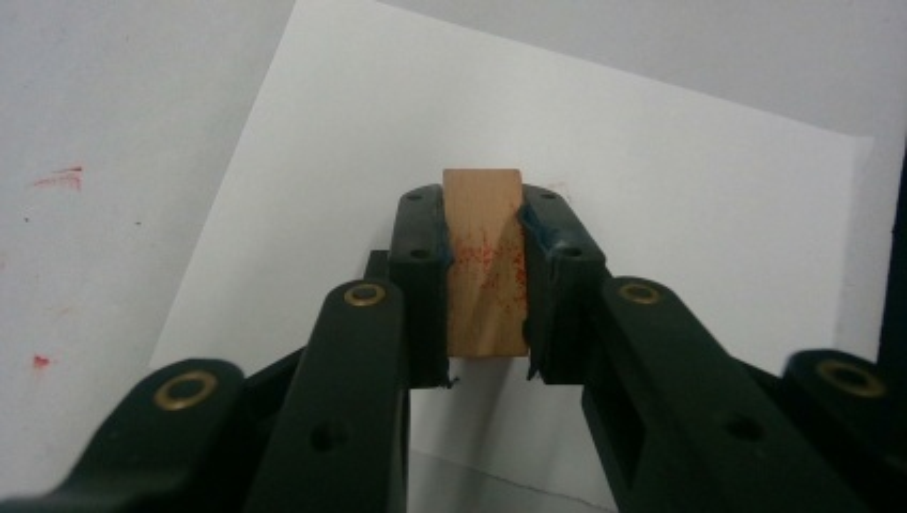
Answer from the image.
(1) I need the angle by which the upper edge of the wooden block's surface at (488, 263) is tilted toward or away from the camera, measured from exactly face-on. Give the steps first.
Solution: Normal (right, down, forward): x=-0.02, y=-0.17, z=-0.98
Result: 9 degrees away
